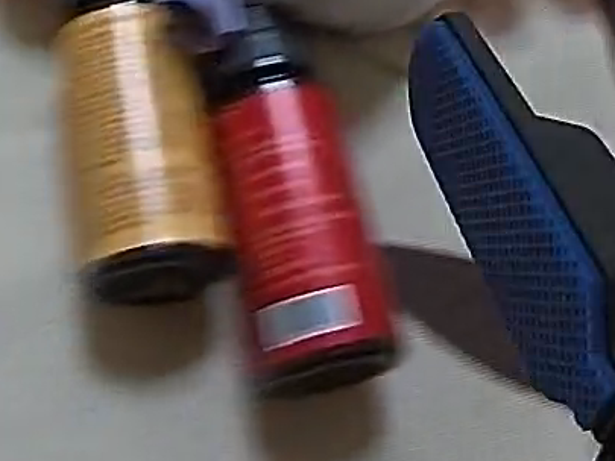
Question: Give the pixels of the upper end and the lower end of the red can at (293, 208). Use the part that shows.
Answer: (244, 28) and (340, 387)

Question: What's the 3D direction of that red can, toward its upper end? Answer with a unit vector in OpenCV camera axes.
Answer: x=-0.25, y=-0.90, z=0.37

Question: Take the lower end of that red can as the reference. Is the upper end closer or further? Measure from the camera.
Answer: Further.

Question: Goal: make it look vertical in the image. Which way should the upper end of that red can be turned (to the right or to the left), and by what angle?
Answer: Turn it right by 15 deg.

